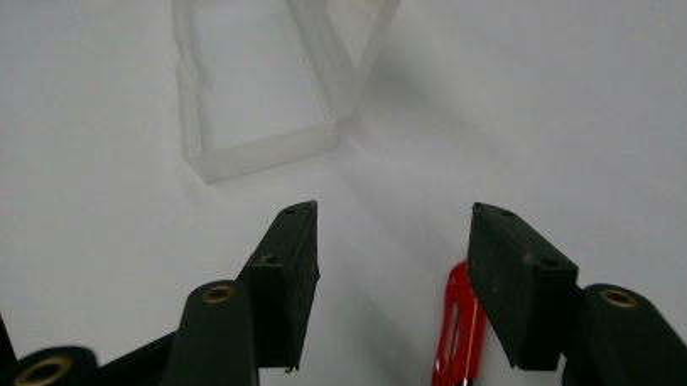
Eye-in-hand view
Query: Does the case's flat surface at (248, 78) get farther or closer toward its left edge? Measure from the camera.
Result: farther
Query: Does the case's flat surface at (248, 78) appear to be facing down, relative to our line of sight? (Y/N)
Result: N
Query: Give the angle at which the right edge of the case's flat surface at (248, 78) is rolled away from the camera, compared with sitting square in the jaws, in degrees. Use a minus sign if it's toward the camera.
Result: -3
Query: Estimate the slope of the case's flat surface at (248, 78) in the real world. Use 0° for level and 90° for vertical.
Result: 0 degrees
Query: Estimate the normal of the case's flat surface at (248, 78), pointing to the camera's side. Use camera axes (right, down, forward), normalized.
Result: (-0.07, -0.55, -0.83)
